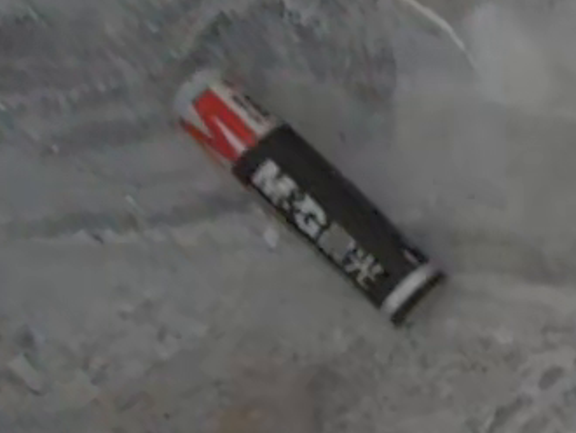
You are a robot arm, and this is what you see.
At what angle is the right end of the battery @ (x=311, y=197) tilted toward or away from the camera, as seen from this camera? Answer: toward the camera by 14°
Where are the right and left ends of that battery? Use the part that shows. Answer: (x=421, y=302) and (x=190, y=81)
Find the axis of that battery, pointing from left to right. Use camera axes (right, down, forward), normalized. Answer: (0.68, 0.70, -0.24)
